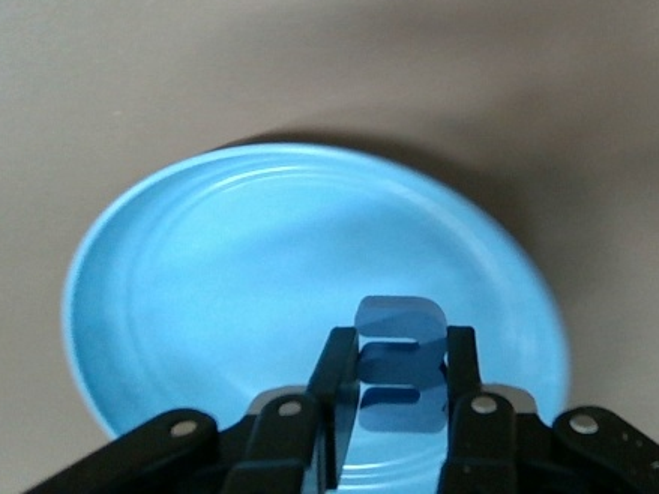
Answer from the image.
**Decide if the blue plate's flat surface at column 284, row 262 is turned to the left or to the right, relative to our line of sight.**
Left.

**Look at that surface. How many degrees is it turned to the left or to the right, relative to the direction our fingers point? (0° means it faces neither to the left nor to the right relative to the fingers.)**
5° left.

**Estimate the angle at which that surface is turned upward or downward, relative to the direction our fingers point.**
18° down.

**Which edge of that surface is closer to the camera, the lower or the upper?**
Upper.

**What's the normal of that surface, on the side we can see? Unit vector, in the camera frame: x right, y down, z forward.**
x=-0.23, y=0.54, z=-0.81

